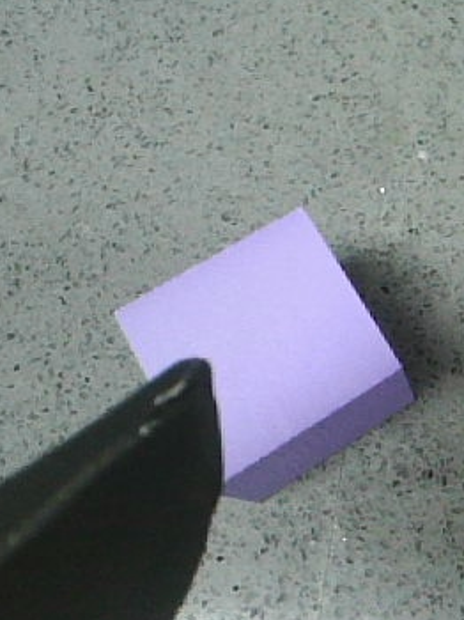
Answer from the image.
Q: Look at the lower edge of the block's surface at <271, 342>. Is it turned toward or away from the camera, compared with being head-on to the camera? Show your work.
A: Normal (right, down, forward): x=-0.23, y=-0.24, z=-0.94
Result: Toward the camera
